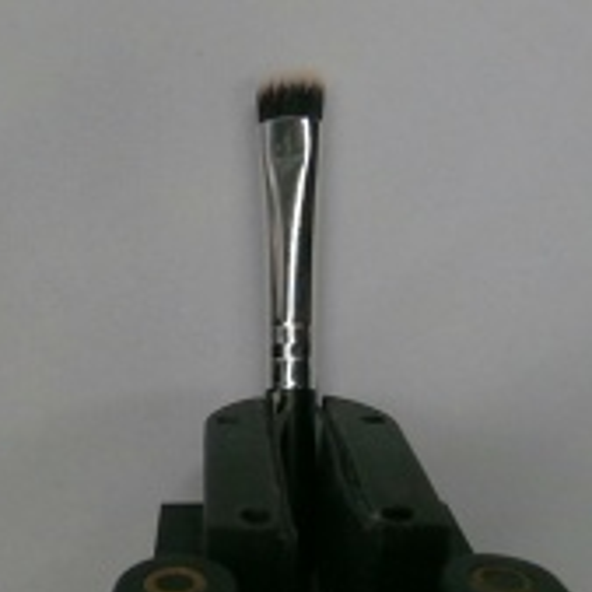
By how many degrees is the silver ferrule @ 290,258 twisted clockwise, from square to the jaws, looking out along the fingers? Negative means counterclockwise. 0
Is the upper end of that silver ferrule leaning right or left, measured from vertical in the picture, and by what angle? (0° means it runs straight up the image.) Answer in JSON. {"direction": "none", "degrees": 0}
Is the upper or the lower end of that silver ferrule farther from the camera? Upper.
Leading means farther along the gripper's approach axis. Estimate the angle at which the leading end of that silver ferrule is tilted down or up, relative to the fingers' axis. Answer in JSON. {"direction": "up", "degrees": 67}
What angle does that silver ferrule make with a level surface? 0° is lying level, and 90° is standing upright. 1°.
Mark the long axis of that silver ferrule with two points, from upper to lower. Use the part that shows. 290,117 and 291,390
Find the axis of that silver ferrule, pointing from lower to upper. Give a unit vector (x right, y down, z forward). (-0.01, -0.97, 0.25)
